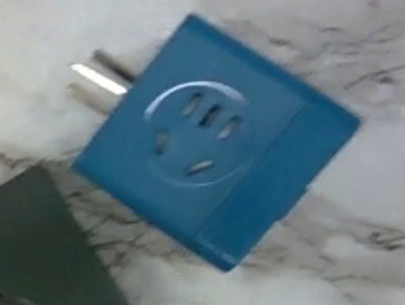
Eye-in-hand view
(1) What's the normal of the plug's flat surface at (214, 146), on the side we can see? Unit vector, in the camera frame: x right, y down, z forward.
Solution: x=0.14, y=0.04, z=-0.99
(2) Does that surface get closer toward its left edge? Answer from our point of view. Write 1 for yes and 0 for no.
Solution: 1
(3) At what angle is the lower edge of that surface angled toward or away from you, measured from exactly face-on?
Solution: away by 2°
